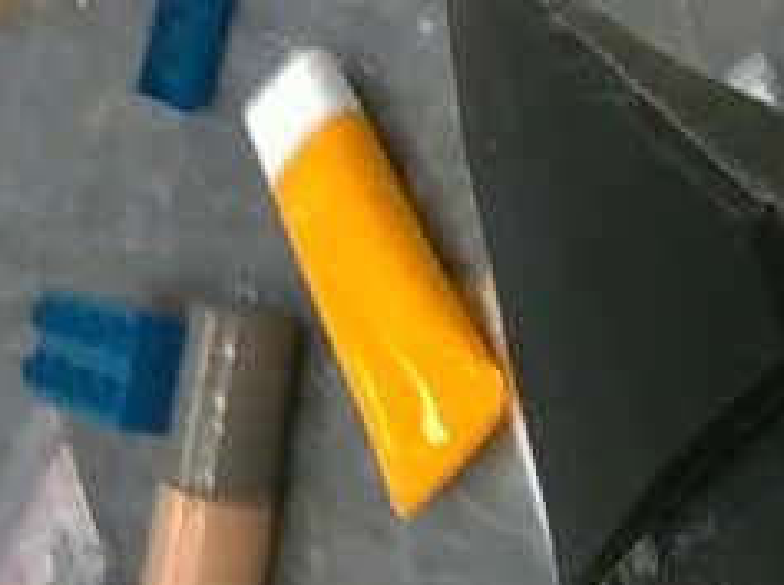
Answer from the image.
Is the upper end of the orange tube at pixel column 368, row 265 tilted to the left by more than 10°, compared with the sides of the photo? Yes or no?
Yes.

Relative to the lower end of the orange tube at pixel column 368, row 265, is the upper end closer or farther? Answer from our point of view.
Farther.

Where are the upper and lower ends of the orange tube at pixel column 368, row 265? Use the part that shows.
column 278, row 60 and column 466, row 490

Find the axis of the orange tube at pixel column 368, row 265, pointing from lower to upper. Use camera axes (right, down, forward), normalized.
[-0.35, -0.80, 0.48]

